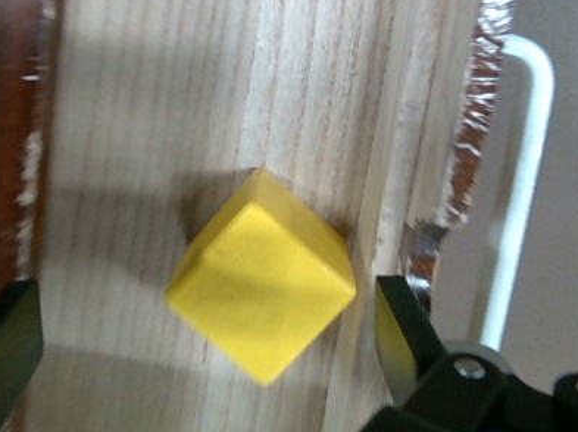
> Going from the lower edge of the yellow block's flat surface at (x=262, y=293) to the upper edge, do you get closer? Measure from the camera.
Yes
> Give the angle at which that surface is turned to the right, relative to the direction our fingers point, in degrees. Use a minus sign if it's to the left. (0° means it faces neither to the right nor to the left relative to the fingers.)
-7
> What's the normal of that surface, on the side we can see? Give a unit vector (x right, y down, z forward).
[-0.05, 0.32, -0.95]
